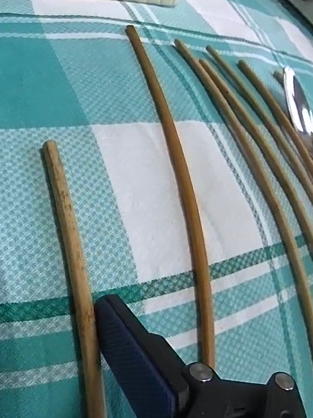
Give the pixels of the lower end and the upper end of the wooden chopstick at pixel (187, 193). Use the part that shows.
(206, 369) and (128, 25)
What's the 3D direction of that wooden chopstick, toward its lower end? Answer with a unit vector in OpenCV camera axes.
x=0.16, y=0.88, z=-0.44
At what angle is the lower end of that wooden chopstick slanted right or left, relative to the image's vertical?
Right by 13°.
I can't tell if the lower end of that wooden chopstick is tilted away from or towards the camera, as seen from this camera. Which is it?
Towards.
